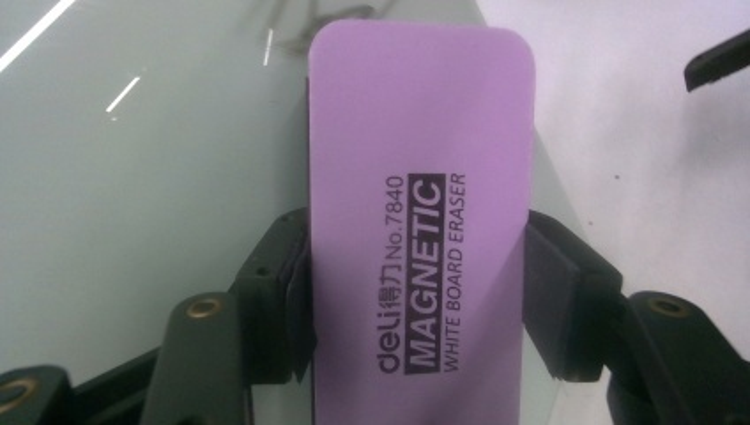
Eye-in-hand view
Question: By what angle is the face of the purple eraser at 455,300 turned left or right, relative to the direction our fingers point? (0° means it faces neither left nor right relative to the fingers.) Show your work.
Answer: Normal (right, down, forward): (0.10, 0.09, -0.99)
Fingers: (0.00, -0.30, 0.95)
Result: Right by 6°.

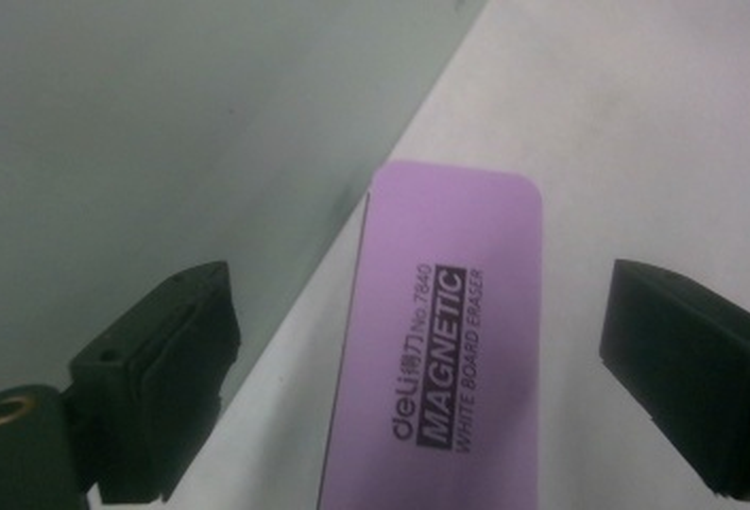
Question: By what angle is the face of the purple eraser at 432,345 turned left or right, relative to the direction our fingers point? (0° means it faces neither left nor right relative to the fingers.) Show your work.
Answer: Normal (right, down, forward): (0.00, -0.35, -0.94)
Fingers: (0.00, -0.30, 0.95)
Result: 0°.

